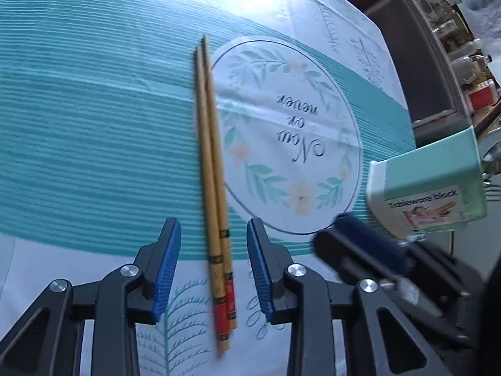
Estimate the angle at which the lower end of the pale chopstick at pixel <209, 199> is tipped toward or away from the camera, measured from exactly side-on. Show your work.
Ends: lower <224, 350>; upper <198, 45>
Axis, upper to lower (right, down, forward): [0.11, 0.99, -0.11]
Result: toward by 7 degrees
